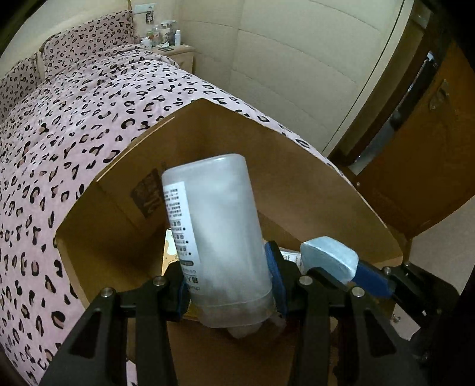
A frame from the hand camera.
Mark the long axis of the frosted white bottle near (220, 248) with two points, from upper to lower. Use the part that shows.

(202, 159) and (242, 335)

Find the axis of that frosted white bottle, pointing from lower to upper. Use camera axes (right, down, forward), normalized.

(-0.19, -0.98, -0.03)

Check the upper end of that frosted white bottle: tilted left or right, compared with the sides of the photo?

left

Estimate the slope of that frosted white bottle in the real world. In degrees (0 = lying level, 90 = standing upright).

31 degrees

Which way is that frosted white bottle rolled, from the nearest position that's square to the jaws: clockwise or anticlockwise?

anticlockwise

